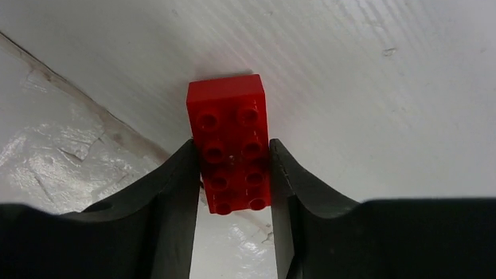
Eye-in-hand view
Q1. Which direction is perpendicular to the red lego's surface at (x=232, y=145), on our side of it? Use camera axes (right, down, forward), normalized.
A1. (0.07, 0.55, -0.83)

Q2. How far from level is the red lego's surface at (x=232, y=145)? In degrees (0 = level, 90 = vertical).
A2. 3°

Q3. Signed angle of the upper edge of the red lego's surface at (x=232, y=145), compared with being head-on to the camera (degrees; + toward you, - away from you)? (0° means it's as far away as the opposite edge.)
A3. 35

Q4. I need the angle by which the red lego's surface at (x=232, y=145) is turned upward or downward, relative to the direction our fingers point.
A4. Up by 23°

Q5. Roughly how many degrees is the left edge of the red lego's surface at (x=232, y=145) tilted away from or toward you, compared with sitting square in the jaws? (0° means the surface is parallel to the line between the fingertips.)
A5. Toward by 4°

